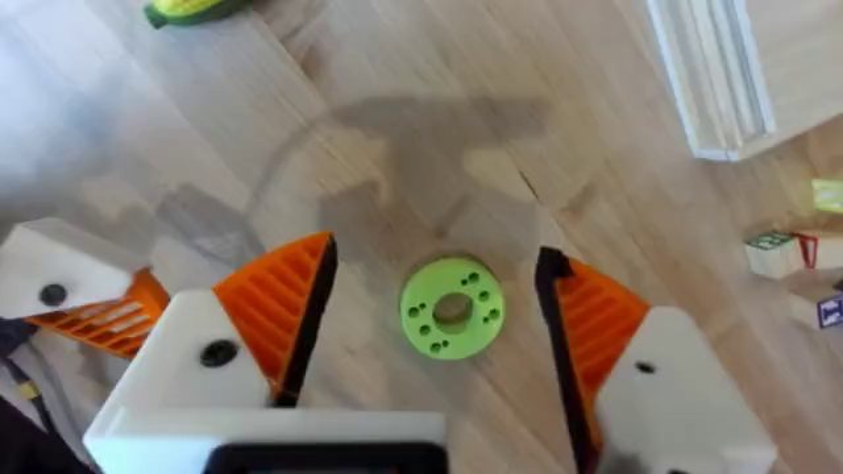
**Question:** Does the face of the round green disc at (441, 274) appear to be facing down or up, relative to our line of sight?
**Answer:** down

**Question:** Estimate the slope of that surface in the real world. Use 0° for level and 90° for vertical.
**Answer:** 0°

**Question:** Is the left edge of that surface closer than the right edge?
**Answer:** yep

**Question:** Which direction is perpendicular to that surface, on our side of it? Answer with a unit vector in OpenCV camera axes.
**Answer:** (0.09, 0.23, -0.97)

